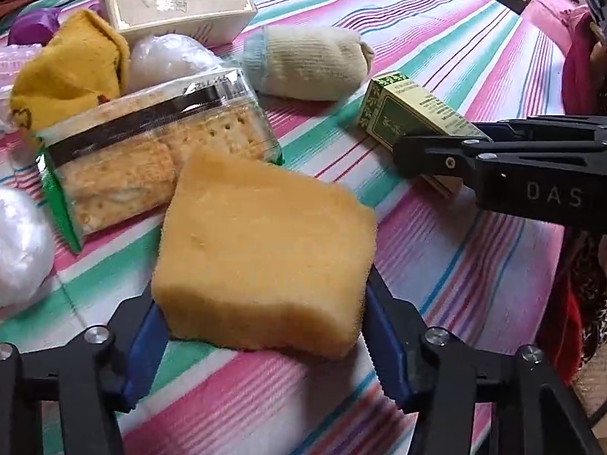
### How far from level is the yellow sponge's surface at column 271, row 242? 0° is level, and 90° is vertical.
4 deg

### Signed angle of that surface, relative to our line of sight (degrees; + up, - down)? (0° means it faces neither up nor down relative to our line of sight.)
25

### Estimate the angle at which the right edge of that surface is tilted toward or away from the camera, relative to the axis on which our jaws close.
away from the camera by 7 deg

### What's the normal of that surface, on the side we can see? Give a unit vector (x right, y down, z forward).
[0.23, -0.46, -0.86]

